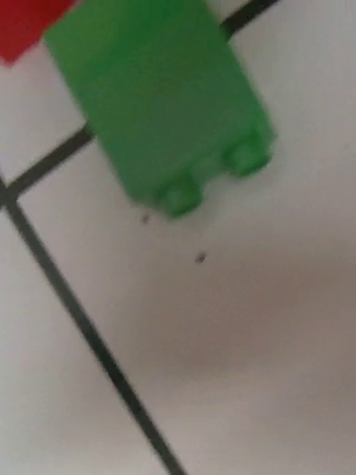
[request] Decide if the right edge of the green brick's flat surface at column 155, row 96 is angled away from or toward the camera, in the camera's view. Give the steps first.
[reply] Normal (right, down, forward): (-0.27, -0.05, -0.96)
Result: Toward
